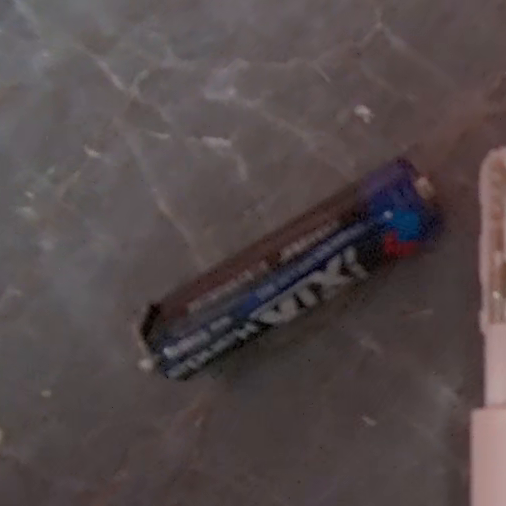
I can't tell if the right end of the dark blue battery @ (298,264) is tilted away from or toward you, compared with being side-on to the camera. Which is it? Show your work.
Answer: Ends: right (433,187); left (143,355)
Axis, left to right (right, down, forward): [0.75, -0.51, -0.41]
Result: Toward me
